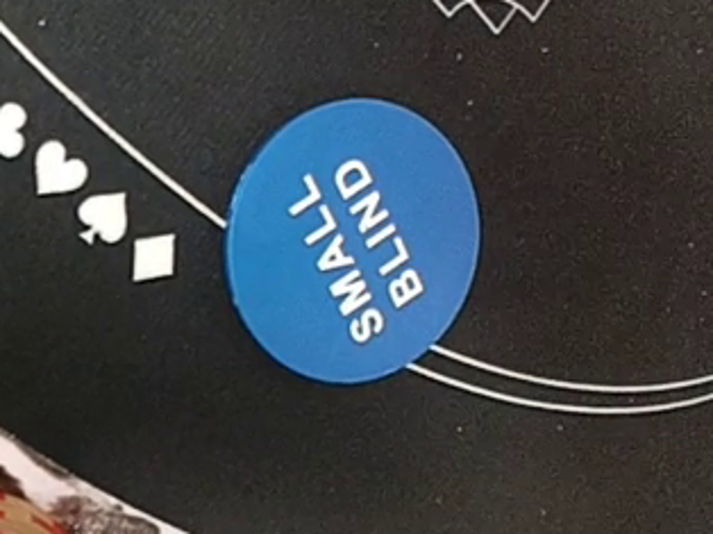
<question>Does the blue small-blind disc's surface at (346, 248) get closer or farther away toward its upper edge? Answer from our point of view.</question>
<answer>closer</answer>
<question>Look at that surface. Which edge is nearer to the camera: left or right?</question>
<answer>left</answer>
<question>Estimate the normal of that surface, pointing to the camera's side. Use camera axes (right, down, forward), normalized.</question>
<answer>(0.40, 0.18, -0.90)</answer>
